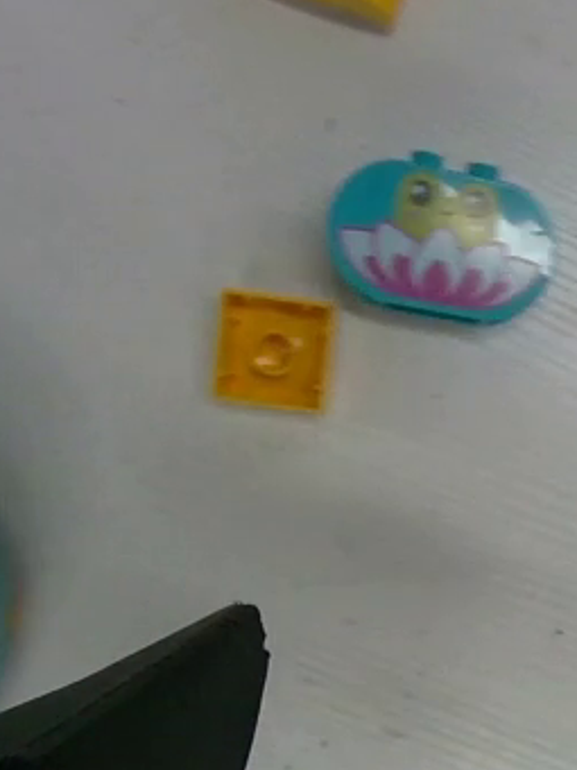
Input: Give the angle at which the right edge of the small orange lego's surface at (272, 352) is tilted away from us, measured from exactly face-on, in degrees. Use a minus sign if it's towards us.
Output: -12
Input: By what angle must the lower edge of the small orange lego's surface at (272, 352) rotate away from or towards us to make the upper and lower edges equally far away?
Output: turn it 2° away from us
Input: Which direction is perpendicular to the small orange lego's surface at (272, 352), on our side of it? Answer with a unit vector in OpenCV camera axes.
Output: (-0.19, 0.00, -0.98)
